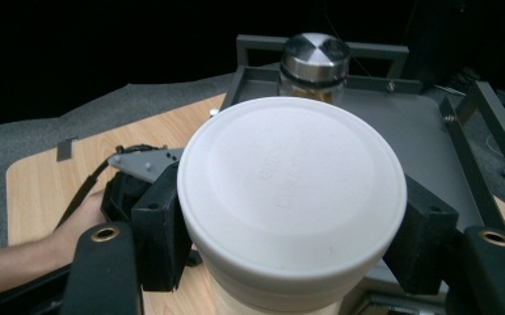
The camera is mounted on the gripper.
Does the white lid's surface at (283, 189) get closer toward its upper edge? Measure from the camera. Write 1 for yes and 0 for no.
0

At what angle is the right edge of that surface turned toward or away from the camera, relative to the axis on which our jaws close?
away by 1°

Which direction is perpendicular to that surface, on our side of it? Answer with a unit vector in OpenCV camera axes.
(0.01, -0.63, -0.77)

